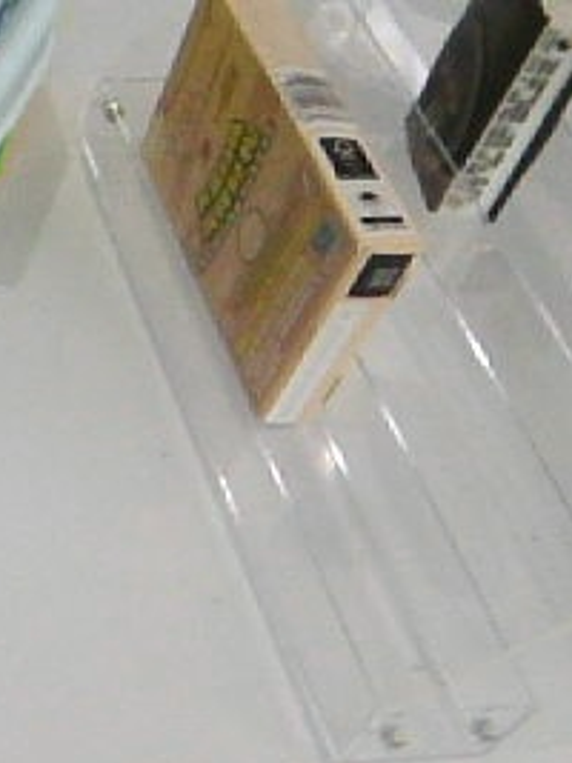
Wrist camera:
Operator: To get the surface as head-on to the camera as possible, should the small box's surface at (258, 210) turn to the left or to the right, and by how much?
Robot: turn it to the right by 60°
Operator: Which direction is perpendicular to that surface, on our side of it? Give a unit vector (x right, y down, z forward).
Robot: x=-0.86, y=0.00, z=-0.51
